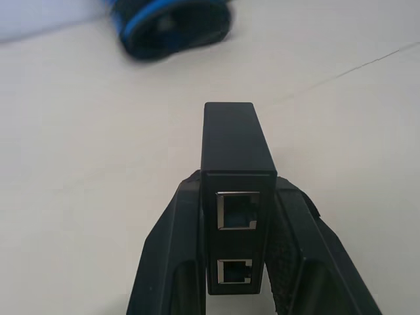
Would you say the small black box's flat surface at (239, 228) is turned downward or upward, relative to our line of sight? Down
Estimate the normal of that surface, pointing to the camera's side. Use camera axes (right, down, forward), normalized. [-0.03, 0.44, -0.90]
